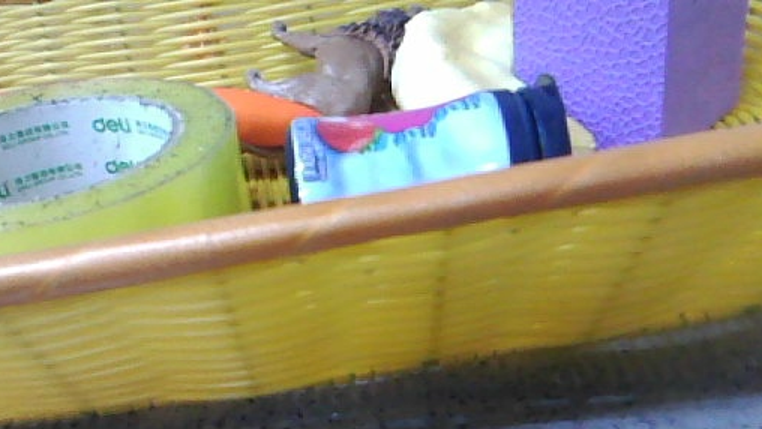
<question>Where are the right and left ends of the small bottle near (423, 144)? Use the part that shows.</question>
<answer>(568, 116) and (287, 170)</answer>
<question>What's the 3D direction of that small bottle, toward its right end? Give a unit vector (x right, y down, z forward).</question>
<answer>x=0.98, y=-0.17, z=0.03</answer>
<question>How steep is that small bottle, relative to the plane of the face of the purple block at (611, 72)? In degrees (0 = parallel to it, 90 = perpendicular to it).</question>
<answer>49°</answer>
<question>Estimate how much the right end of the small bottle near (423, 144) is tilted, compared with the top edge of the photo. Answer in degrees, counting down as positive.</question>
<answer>-11</answer>
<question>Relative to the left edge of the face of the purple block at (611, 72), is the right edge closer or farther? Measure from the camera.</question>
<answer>closer</answer>
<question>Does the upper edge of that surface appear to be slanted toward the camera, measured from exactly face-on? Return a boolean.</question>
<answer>true</answer>
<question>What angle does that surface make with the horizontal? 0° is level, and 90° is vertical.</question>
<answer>89°</answer>
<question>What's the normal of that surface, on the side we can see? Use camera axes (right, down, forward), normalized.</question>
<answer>x=-0.68, y=0.40, z=-0.62</answer>
